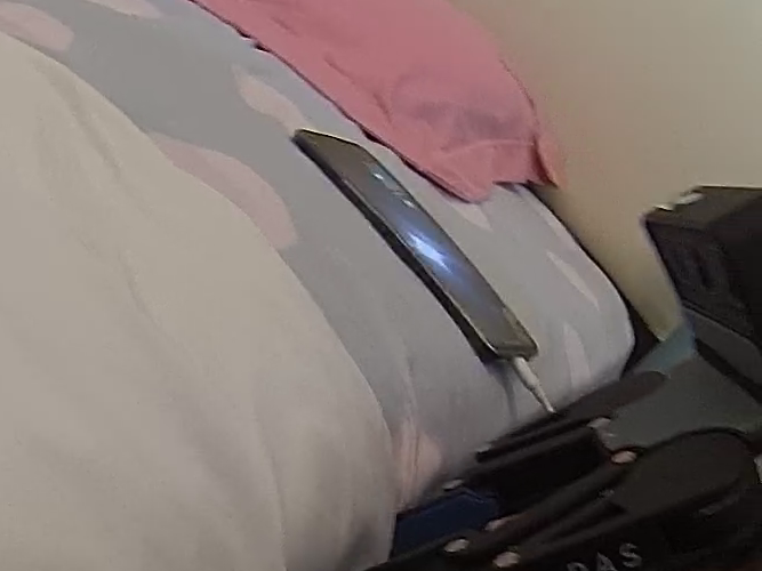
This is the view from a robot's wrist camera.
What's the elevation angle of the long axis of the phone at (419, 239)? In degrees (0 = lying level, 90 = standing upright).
1°
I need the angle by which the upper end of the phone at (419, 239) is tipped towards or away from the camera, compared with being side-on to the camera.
away from the camera by 21°
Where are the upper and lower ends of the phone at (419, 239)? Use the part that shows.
(305, 122) and (521, 367)
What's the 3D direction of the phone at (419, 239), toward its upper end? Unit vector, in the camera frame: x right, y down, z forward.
[-0.60, -0.72, 0.34]
